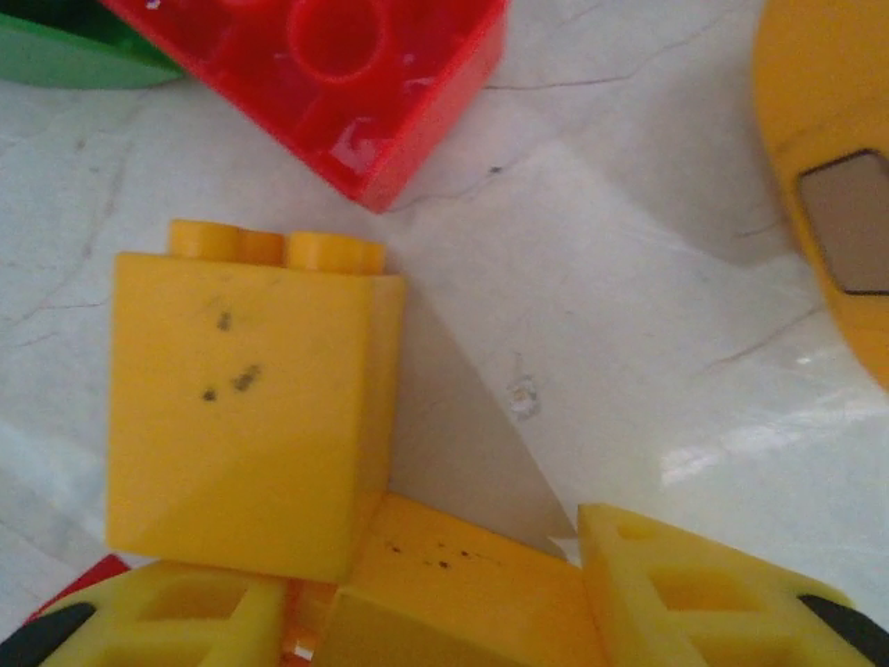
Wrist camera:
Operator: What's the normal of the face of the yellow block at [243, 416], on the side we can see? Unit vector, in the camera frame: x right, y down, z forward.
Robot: x=-0.06, y=0.10, z=-0.99
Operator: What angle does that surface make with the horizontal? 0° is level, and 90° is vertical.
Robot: 1°
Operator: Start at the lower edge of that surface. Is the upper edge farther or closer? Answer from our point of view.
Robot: closer
